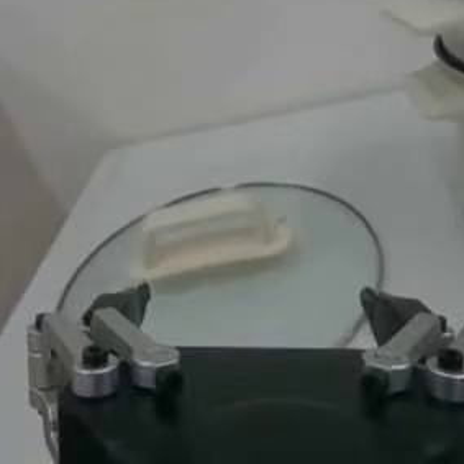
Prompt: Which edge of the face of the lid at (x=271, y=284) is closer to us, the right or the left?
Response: the right edge

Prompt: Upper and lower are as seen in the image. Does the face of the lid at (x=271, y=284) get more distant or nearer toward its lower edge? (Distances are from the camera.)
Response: nearer

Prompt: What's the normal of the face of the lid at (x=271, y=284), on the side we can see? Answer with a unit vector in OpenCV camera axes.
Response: [-0.24, -0.80, -0.56]

